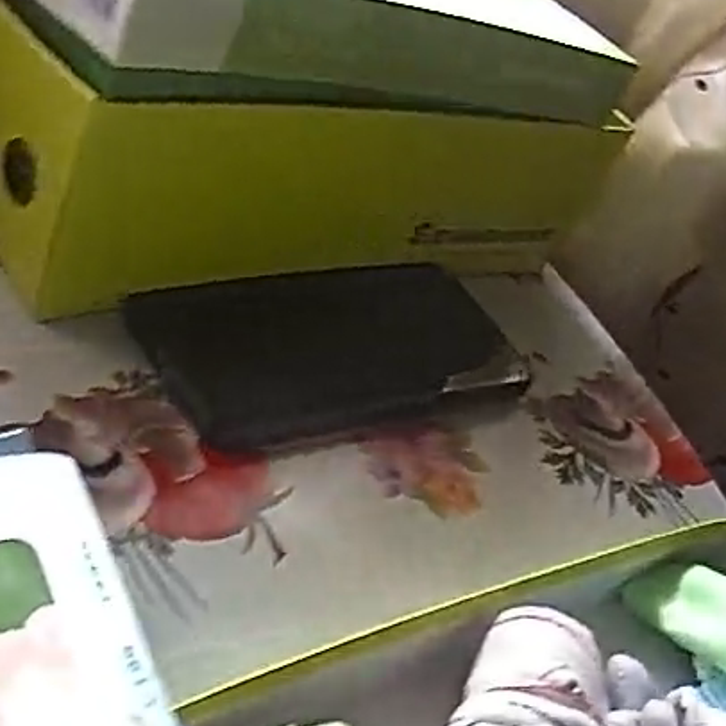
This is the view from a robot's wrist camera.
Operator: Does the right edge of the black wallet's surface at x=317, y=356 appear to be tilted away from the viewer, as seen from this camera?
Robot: yes
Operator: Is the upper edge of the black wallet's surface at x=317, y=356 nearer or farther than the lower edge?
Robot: farther
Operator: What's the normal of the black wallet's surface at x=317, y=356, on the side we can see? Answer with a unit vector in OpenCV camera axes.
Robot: [0.39, -0.68, -0.61]
